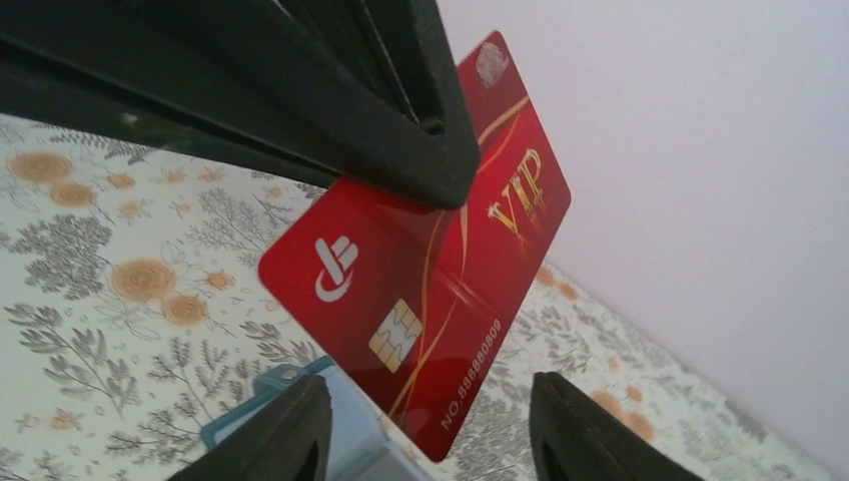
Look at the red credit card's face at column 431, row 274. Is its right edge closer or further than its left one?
further

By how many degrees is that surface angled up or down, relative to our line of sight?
up by 2 degrees

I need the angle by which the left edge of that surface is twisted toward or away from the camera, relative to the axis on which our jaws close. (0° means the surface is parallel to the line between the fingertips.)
toward by 47 degrees

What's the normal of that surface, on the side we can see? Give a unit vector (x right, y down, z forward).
(0.70, -0.07, -0.71)

